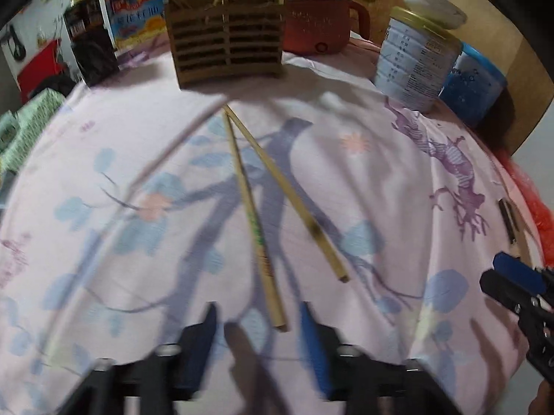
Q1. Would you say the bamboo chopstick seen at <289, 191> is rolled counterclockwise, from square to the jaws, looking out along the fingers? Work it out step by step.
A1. Ends: upper <224, 106>; lower <346, 282>
Axis, lower to upper (right, down, forward): (-0.48, -0.76, 0.44)
Fingers: (-0.08, -0.08, 0.99)
Result: Yes.

